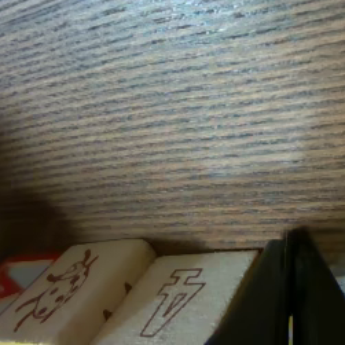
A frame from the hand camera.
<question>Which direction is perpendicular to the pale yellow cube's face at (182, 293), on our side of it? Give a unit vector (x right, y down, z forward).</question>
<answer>x=-0.39, y=-0.87, z=-0.29</answer>
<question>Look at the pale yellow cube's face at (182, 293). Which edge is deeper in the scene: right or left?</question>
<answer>the left edge</answer>
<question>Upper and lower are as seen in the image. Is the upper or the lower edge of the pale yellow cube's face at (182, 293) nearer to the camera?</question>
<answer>the lower edge</answer>
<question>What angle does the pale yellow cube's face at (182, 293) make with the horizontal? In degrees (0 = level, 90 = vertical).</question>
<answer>85°</answer>
